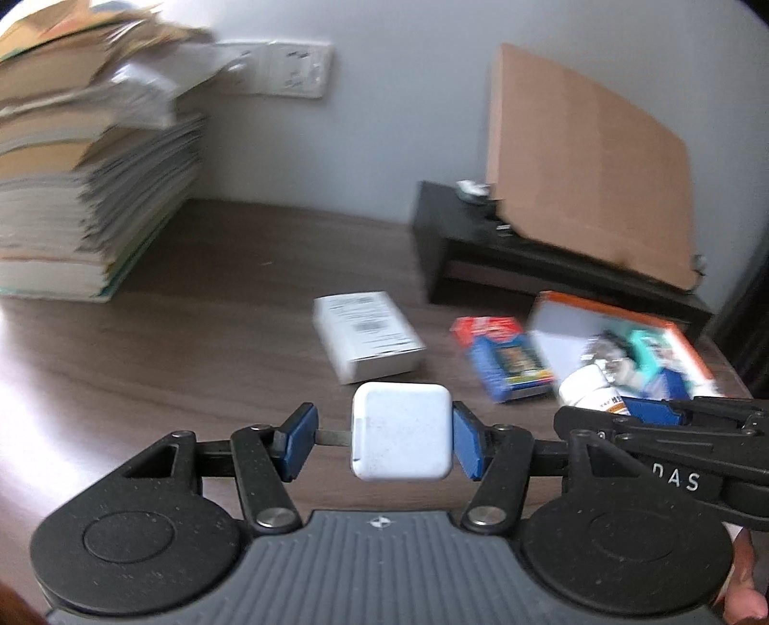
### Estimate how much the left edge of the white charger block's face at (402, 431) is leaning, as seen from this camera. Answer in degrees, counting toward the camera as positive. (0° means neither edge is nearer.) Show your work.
Normal (right, down, forward): (0.02, -0.49, -0.87)
Result: 4

